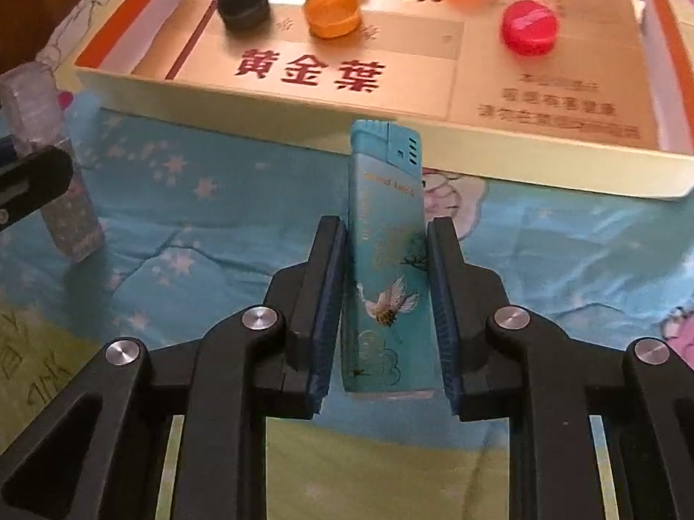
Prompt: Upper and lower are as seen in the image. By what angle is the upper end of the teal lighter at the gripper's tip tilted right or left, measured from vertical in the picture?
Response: 0 deg

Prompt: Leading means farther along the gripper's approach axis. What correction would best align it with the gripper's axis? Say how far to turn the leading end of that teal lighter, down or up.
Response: turn it 41 deg down

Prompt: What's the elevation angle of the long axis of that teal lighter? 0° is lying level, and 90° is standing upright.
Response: 6 deg

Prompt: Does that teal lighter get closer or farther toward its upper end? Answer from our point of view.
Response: farther

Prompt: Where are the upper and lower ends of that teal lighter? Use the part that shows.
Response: 385,119 and 388,398

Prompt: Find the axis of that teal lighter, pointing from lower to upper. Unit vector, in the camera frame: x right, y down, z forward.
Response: (0.03, -0.96, 0.27)

